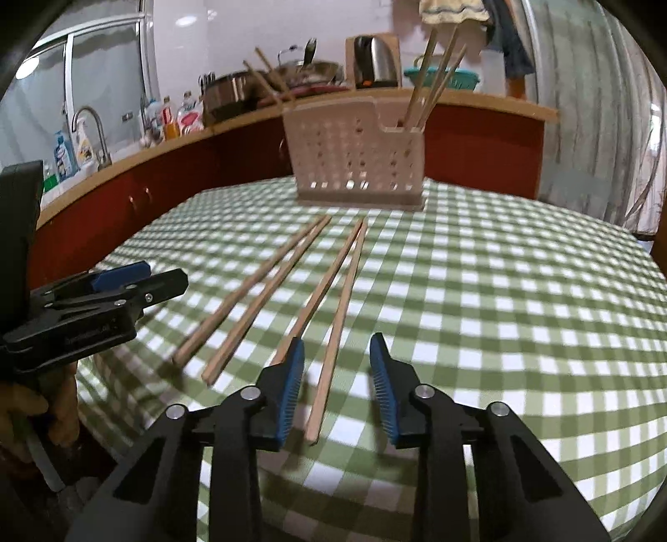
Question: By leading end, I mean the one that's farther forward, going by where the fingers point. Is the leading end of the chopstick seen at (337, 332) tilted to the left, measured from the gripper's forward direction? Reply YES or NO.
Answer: NO

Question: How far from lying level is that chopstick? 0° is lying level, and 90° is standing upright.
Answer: 1 degree

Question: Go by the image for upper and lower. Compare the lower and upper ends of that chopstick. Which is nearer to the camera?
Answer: lower

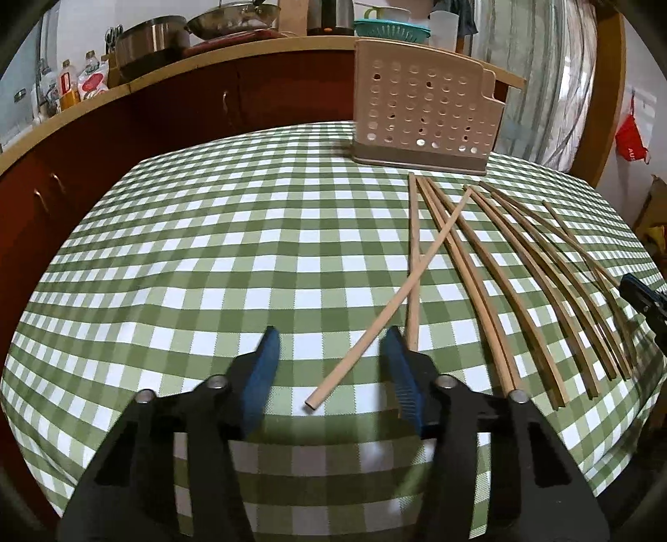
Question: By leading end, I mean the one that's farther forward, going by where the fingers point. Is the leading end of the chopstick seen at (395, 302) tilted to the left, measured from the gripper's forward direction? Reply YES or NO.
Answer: NO

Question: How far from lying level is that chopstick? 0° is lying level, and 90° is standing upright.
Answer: 0 degrees

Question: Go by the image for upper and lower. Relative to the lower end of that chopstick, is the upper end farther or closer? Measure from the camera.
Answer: farther

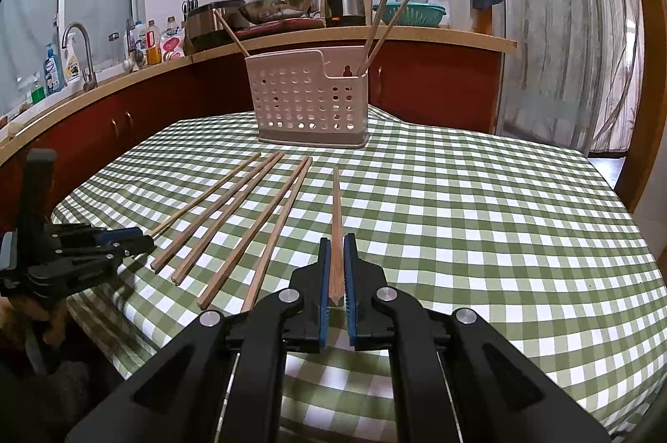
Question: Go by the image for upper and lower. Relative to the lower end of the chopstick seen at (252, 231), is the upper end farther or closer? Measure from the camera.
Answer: farther

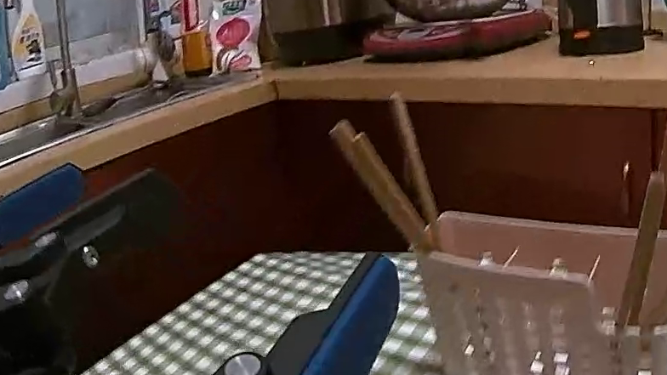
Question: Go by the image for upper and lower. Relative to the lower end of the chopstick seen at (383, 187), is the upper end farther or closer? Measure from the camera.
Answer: closer

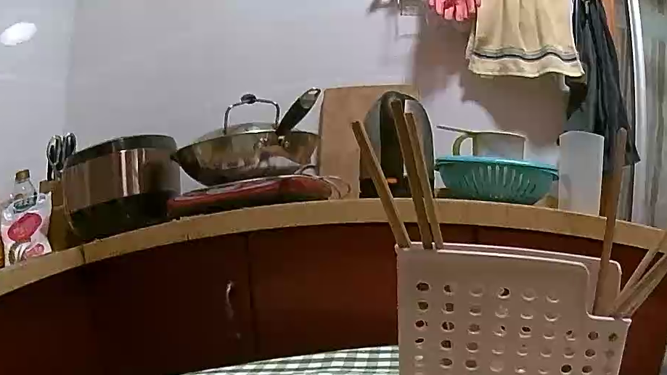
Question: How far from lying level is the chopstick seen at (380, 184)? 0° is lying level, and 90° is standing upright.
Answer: 66 degrees

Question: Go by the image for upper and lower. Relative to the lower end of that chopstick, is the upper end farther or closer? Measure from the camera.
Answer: closer

